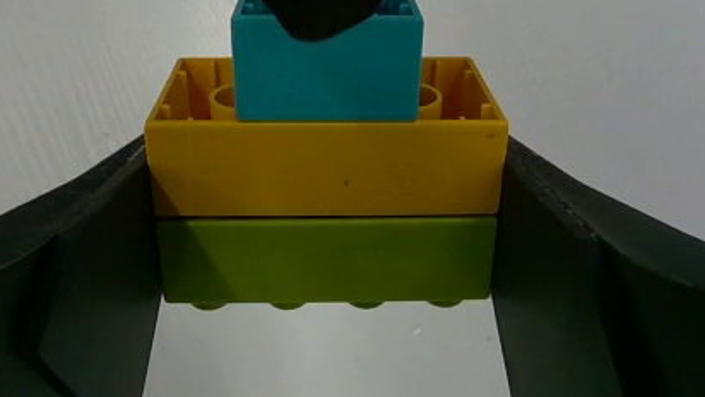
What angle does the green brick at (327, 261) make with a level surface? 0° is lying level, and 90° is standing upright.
9 degrees

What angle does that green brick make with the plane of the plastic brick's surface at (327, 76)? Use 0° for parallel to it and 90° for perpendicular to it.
0 degrees

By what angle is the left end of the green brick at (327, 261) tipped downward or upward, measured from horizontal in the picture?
0 degrees

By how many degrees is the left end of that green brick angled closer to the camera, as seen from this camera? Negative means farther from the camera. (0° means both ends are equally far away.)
2

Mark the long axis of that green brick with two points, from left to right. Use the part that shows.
(156, 261) and (498, 261)

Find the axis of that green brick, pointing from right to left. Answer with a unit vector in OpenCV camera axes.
(-1.00, 0.00, -0.07)

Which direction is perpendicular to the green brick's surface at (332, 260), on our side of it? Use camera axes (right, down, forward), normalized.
(0.06, 0.58, -0.82)

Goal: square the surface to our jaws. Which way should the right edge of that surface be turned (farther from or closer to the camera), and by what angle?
Turn it closer to the camera by 2 degrees

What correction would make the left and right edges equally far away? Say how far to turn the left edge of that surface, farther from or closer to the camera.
Turn it farther from the camera by 2 degrees

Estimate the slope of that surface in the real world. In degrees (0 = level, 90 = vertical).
48 degrees

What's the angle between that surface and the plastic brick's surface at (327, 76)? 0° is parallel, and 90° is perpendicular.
1 degree

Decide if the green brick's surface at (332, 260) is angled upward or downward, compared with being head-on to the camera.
Downward

